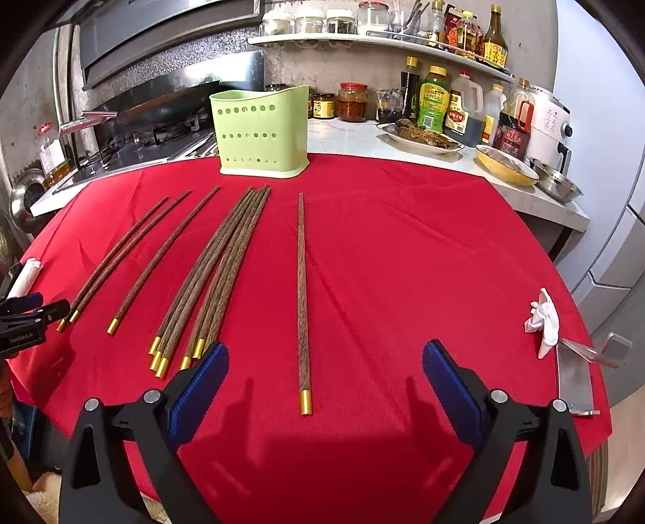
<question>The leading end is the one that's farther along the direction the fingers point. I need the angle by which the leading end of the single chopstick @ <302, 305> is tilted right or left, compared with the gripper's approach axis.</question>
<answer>5° left</answer>
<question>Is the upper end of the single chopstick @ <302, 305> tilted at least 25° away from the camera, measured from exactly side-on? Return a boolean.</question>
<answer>true</answer>
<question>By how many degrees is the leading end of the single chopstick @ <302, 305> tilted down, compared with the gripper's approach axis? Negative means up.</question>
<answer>-33</answer>
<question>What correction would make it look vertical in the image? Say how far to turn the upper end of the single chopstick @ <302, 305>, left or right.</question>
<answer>turn it 1° right</answer>
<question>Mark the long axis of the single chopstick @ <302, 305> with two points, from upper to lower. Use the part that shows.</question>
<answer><301, 193> and <306, 415></answer>
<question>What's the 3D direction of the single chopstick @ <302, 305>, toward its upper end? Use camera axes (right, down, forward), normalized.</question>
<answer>(-0.07, -0.70, 0.71)</answer>
